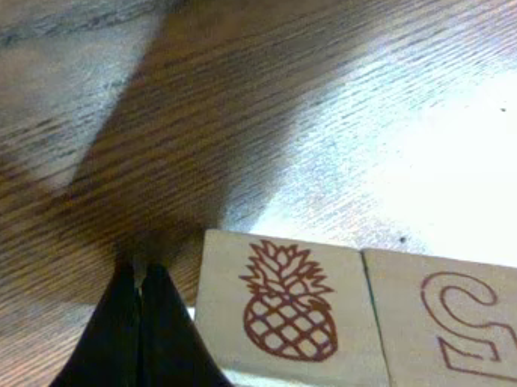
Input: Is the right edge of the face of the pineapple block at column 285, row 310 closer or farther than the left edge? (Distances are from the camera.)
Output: farther
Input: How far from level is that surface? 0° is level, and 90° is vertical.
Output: 87 degrees
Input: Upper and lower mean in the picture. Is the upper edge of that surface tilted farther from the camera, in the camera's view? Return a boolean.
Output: true
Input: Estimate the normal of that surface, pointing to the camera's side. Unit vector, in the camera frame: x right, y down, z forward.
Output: x=0.12, y=-0.71, z=-0.70
